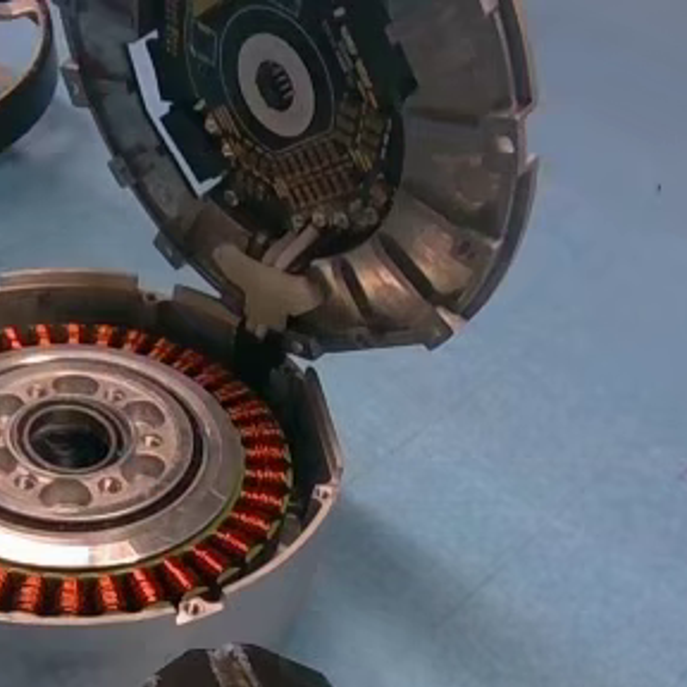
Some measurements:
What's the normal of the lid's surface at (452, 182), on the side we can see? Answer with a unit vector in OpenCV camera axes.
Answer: (-0.69, 0.47, -0.54)
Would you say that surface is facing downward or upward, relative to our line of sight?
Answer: Down.
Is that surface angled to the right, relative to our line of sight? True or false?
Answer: False.
